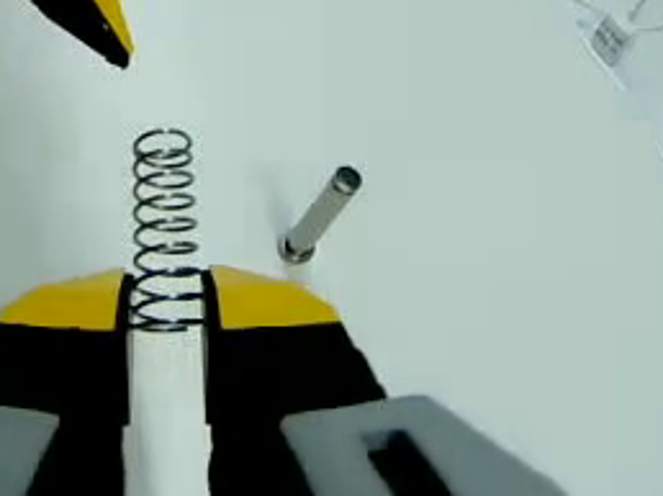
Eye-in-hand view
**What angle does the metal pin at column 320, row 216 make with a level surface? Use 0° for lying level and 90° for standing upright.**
89°

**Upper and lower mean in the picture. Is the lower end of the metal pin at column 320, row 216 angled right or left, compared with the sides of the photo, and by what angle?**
left by 38°

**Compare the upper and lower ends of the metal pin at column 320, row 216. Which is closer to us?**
upper

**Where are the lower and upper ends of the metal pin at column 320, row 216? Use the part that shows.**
column 284, row 262 and column 356, row 168

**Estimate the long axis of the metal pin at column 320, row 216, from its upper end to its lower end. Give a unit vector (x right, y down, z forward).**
x=-0.39, y=0.44, z=0.81

